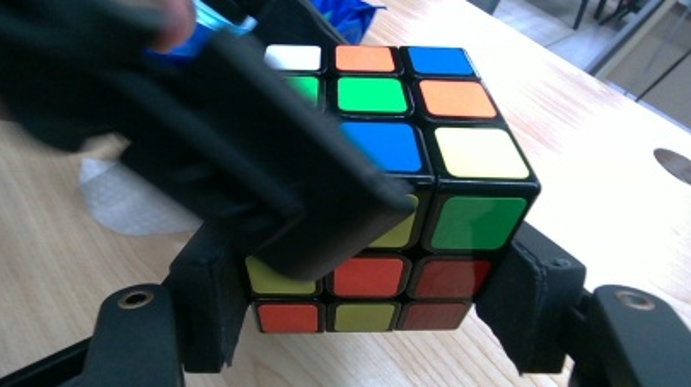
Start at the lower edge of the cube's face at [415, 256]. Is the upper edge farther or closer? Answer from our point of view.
closer
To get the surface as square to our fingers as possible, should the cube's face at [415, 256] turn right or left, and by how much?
turn it 2° left
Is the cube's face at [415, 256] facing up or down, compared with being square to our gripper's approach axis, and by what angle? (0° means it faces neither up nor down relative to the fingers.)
26° down
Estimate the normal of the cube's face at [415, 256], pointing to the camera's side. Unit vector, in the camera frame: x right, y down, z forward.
x=0.07, y=0.67, z=-0.74
